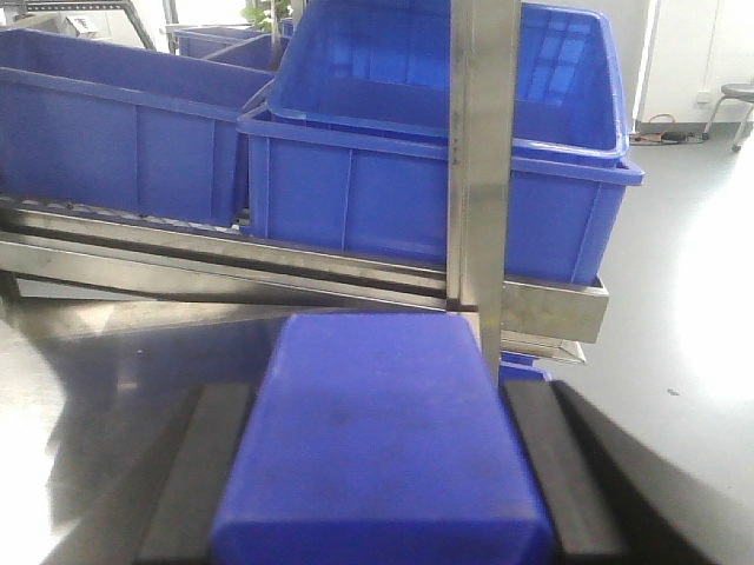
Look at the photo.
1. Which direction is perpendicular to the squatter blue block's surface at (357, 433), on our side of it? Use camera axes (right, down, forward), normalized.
x=-0.05, y=-0.91, z=-0.41
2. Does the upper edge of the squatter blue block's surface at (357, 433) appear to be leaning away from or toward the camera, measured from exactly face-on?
away from the camera
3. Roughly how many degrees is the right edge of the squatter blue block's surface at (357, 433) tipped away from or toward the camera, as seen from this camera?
6 degrees toward the camera
